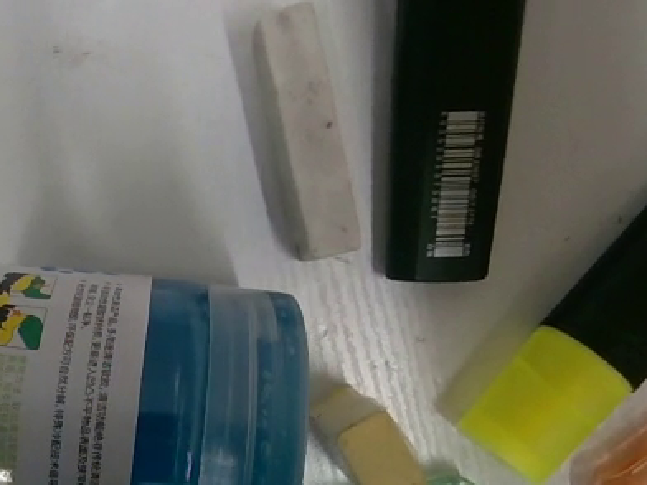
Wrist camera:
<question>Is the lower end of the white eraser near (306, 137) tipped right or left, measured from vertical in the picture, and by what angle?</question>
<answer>11 deg right</answer>
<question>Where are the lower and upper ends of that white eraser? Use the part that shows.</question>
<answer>(329, 255) and (280, 7)</answer>
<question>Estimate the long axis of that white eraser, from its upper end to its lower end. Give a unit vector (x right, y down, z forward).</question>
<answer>[0.22, 0.97, 0.06]</answer>
